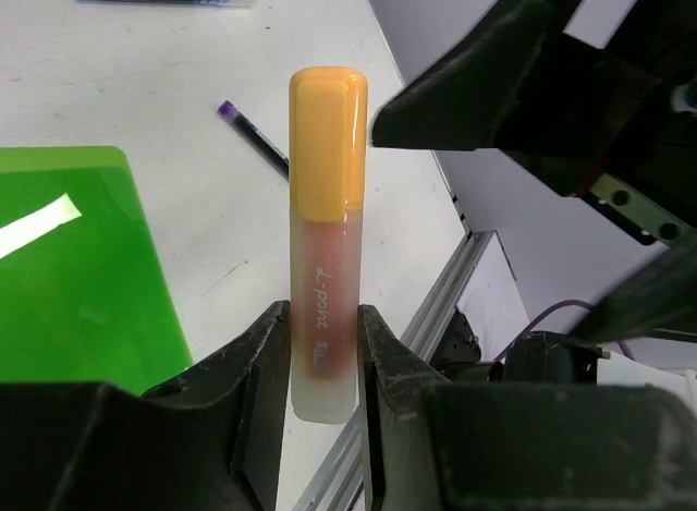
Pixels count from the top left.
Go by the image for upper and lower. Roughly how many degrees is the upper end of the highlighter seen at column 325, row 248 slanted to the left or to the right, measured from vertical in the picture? right by 1 degree
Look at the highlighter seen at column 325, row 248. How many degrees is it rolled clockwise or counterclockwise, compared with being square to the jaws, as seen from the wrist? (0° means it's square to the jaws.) CW by 2 degrees
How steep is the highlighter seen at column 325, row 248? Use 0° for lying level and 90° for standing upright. 20 degrees
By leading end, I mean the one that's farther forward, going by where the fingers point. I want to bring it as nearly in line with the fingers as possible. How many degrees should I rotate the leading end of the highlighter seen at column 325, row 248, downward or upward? turn it down by 54 degrees
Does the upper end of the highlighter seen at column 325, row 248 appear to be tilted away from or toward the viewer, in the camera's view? toward
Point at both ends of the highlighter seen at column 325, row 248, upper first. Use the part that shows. column 328, row 67 and column 323, row 423
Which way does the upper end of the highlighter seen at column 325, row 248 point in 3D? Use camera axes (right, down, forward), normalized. x=0.03, y=-0.97, z=-0.22
